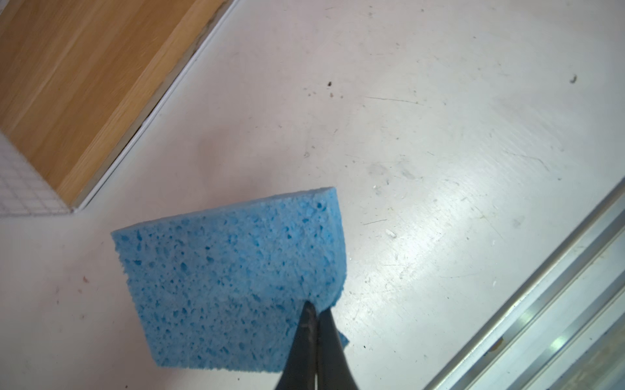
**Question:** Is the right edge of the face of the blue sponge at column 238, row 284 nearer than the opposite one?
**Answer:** Yes.

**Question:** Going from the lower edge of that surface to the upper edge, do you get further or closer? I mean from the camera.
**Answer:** Closer.

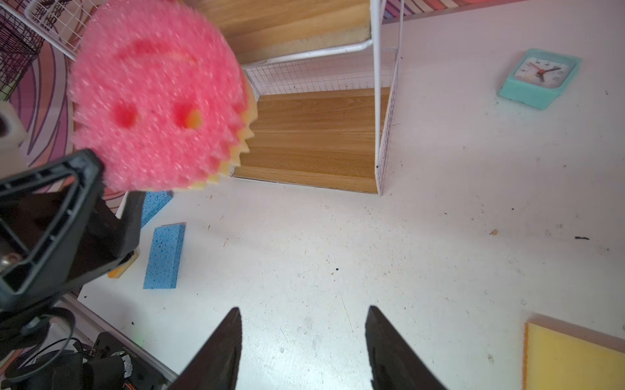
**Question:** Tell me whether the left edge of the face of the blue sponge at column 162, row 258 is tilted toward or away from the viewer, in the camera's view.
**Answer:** Away from the viewer.

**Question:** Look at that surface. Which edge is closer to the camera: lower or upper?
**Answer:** The lower edge.

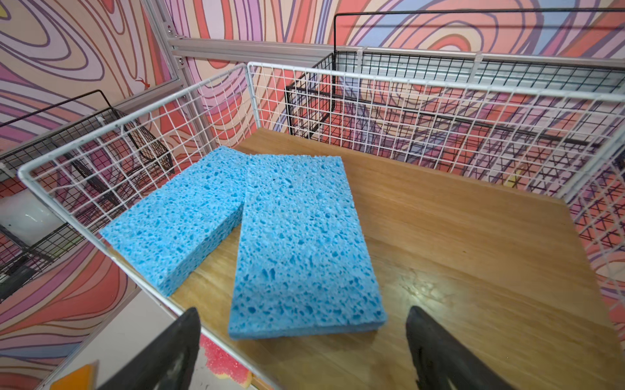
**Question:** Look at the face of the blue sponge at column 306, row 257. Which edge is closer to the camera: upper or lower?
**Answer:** The lower edge.

